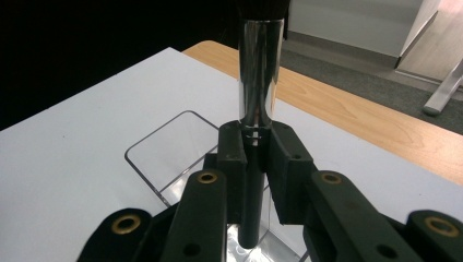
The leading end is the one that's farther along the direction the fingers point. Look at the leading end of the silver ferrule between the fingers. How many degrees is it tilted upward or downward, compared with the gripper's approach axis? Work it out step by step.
Ends: lower (256, 144); upper (259, 20)
Axis, upper to lower (right, down, forward): [0.04, 0.84, 0.55]
Fingers: [-0.01, -0.31, 0.95]
Result: 75° down.
